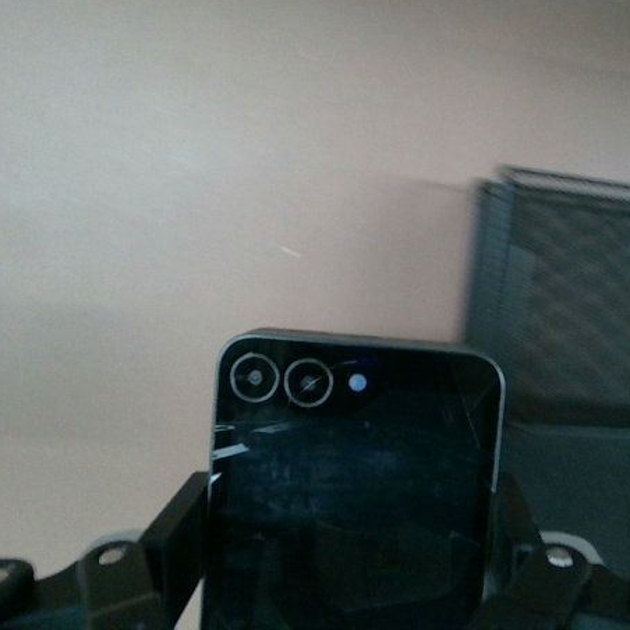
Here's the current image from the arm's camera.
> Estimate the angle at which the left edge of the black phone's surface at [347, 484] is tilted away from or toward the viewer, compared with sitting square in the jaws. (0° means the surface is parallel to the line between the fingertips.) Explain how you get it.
Normal (right, down, forward): [-0.12, 0.03, -0.99]
Line between the fingertips: [0.99, -0.01, -0.13]
Result: toward by 1 degree
